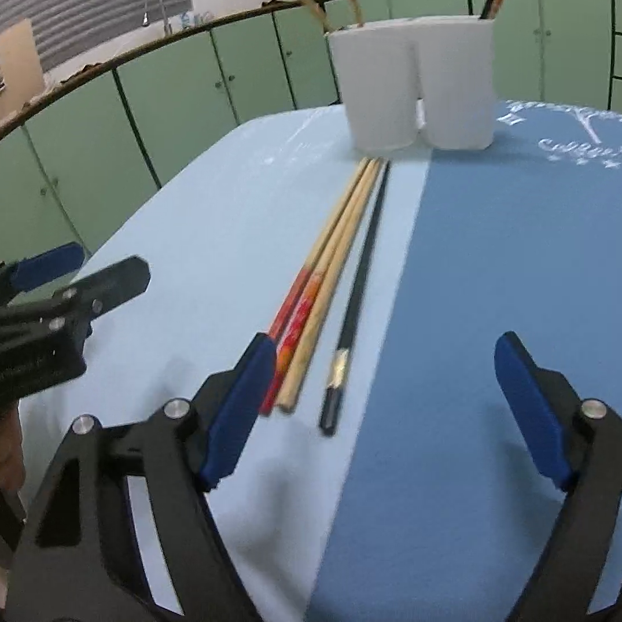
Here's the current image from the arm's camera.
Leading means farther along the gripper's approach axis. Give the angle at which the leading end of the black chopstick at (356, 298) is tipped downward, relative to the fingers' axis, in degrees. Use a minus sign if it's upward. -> -24
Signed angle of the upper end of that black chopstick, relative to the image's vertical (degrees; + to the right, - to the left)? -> 13
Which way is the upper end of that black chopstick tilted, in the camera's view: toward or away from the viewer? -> Away.
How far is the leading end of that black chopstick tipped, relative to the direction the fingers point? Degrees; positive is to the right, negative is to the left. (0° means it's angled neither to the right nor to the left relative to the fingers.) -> 7
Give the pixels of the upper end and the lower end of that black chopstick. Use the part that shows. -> (389, 161) and (324, 435)
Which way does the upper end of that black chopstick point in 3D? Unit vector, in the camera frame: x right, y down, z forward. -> [0.26, -0.75, 0.61]
